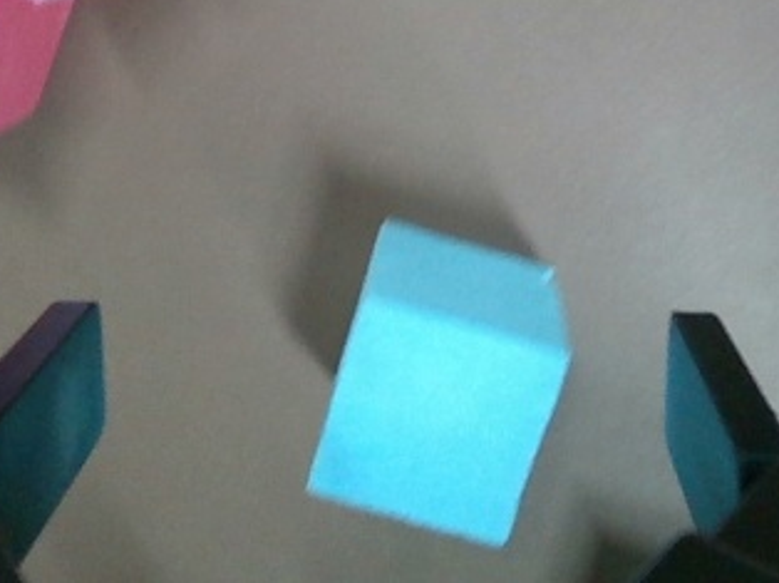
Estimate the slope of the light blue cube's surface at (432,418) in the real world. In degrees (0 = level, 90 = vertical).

0 degrees

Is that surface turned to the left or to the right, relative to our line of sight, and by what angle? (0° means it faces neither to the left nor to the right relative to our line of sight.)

3 degrees left

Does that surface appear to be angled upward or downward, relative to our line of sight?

Down

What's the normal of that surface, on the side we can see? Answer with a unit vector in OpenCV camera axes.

(-0.08, 0.40, -0.91)

